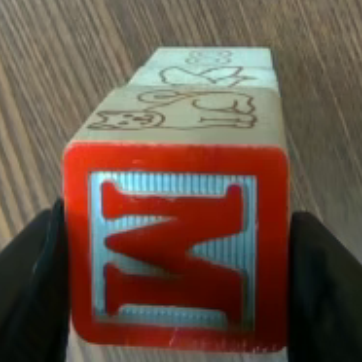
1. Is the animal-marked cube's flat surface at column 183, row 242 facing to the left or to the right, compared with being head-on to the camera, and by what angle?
5° left.
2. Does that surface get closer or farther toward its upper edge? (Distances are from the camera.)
Closer.
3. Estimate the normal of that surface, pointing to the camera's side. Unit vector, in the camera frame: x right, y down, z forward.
[-0.08, 0.39, -0.92]
